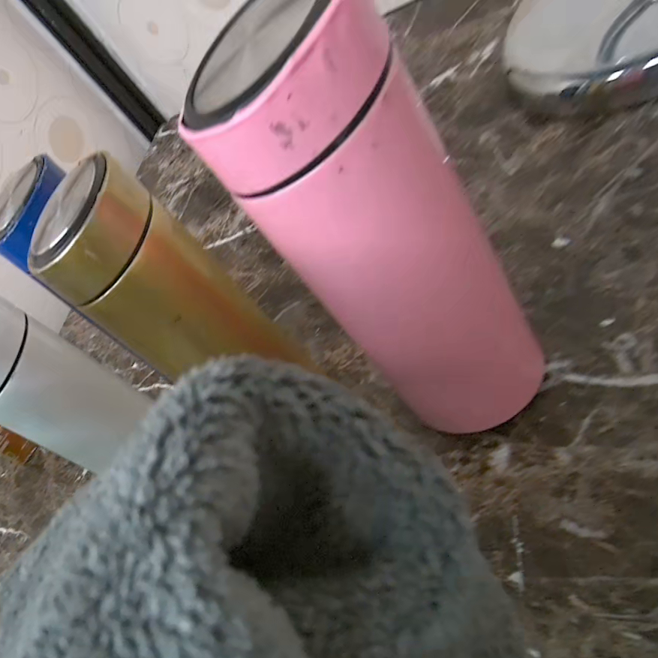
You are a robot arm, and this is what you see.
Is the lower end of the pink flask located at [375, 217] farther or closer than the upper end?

farther

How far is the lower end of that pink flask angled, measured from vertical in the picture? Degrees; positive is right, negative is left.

33

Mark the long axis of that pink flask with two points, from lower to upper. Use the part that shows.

[507, 420] and [239, 8]

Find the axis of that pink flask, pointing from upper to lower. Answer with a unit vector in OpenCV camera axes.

x=0.47, y=0.52, z=0.71

